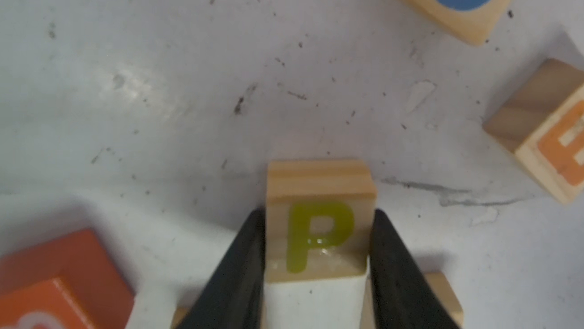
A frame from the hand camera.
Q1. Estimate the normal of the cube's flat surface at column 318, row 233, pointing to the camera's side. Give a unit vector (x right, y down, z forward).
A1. x=0.00, y=0.57, z=-0.82

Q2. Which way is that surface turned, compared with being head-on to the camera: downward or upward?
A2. Downward

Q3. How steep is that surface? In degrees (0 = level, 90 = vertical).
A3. 3 degrees

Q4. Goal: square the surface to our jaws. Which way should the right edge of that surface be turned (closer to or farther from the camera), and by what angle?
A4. Turn it closer to the camera by 5 degrees

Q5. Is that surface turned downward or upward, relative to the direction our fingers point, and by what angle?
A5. Upward by 11 degrees

